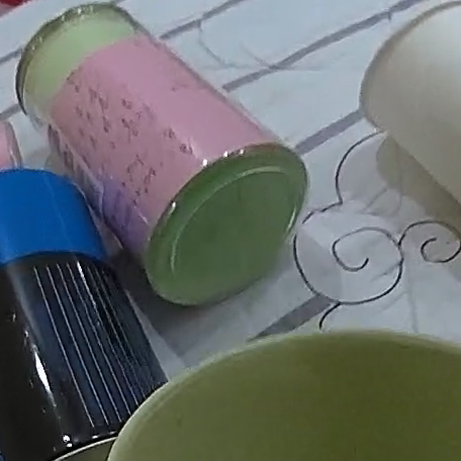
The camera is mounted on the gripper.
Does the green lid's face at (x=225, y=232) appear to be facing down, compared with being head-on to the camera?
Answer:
yes
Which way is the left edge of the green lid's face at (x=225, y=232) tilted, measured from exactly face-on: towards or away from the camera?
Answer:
towards the camera
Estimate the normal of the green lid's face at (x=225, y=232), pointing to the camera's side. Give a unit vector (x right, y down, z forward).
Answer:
x=0.57, y=0.55, z=-0.61
